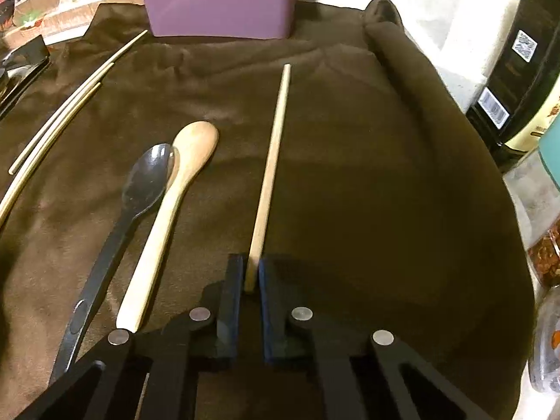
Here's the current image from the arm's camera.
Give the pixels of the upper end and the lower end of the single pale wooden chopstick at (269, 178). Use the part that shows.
(288, 63) and (248, 292)

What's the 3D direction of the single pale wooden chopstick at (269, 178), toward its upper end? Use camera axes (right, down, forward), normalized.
(0.12, -0.85, 0.51)

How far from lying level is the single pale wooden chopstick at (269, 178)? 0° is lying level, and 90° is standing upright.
1°

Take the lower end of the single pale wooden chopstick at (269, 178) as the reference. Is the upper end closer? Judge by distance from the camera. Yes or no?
no

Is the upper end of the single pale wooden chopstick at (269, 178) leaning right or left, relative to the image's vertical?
right

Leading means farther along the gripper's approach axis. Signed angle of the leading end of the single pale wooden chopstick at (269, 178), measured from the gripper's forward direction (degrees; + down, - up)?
-41

